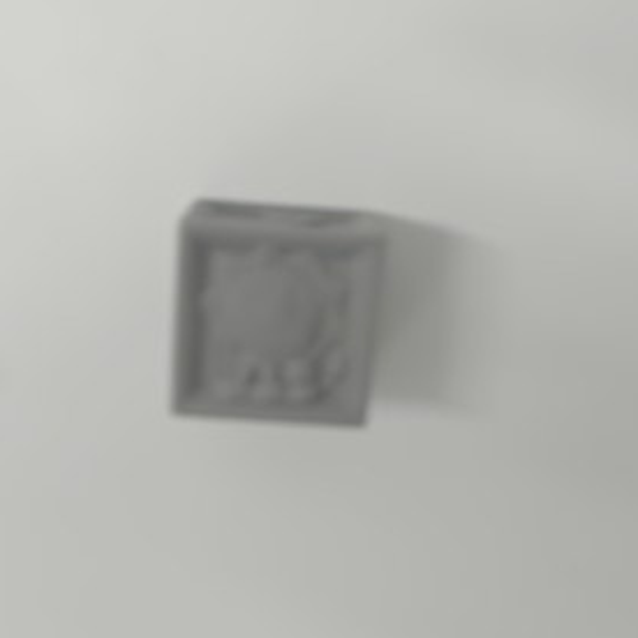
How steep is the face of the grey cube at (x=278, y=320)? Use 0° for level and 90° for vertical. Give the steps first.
Normal (right, down, forward): [0.04, 0.15, -0.99]
Up: [0.02, 0.19, -0.98]
Result: 2 deg.
